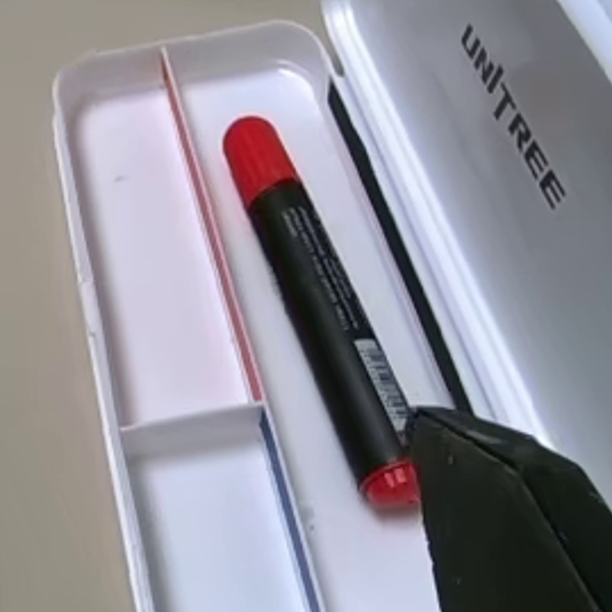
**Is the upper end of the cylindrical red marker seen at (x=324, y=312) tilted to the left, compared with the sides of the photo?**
Yep

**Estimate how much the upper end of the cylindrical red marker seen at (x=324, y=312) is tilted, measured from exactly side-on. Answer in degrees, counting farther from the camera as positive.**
32

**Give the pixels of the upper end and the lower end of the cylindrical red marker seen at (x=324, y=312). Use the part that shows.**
(x=241, y=119) and (x=407, y=506)

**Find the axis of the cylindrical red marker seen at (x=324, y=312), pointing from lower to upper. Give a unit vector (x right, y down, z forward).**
(-0.33, -0.79, 0.52)

